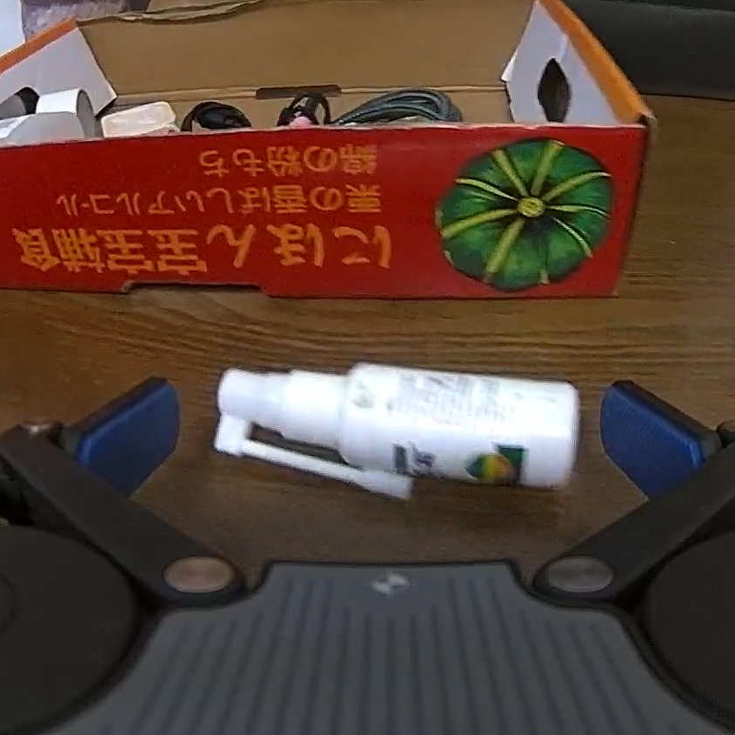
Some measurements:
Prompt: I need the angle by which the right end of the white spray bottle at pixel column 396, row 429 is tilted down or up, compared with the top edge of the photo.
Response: down by 4 degrees

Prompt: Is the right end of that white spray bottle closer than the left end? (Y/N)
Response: Y

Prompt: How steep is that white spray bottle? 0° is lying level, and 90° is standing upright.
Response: 7 degrees

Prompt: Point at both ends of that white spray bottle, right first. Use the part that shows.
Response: column 579, row 435 and column 215, row 411

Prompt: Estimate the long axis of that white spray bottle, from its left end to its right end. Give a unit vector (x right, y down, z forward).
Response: (0.95, 0.04, -0.31)

